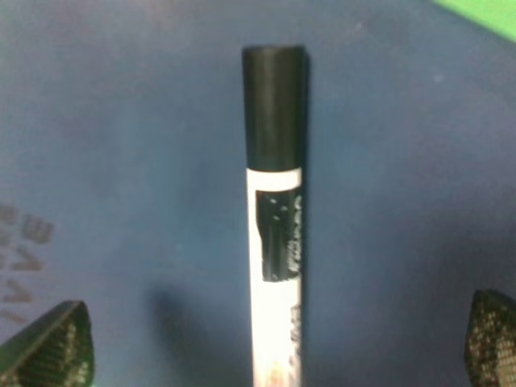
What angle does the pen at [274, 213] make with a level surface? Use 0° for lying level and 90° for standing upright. 2 degrees
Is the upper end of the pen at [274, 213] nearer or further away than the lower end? Nearer
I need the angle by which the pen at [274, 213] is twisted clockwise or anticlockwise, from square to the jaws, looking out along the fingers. 0 degrees
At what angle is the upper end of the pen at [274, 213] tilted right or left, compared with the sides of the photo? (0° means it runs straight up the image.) 0 degrees
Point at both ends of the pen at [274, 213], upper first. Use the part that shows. [275, 46] and [274, 386]
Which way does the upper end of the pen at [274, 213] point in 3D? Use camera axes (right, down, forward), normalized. x=-0.01, y=-0.94, z=-0.34
